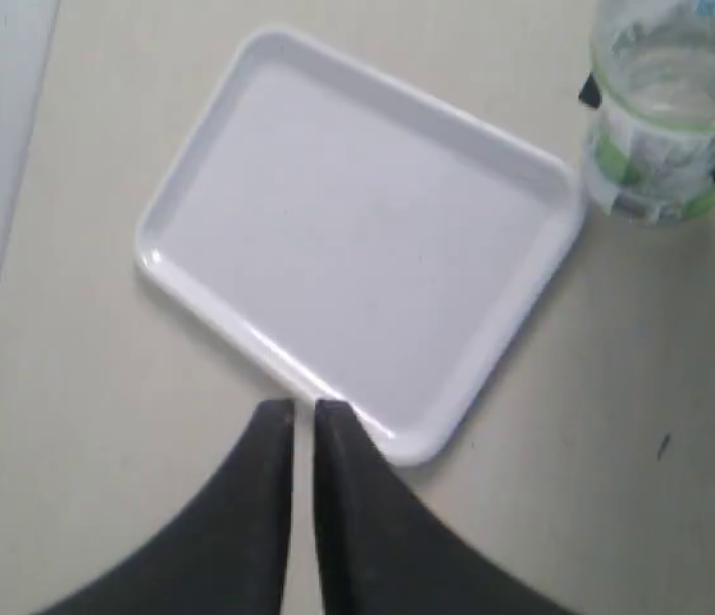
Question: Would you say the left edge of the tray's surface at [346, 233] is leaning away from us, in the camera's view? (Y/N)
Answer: Y

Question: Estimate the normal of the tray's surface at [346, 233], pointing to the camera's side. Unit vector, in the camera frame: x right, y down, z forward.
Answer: x=-0.28, y=-0.13, z=-0.95

